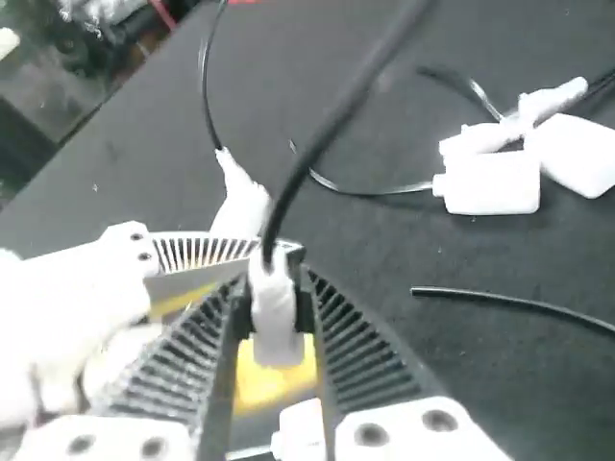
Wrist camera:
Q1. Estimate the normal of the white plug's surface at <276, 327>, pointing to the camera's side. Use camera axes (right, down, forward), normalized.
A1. [0.05, 0.50, -0.86]

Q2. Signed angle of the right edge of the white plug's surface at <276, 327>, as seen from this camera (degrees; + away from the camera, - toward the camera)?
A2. 0

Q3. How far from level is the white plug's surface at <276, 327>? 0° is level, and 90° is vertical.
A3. 72 degrees

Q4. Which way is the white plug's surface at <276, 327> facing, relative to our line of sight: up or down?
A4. Down

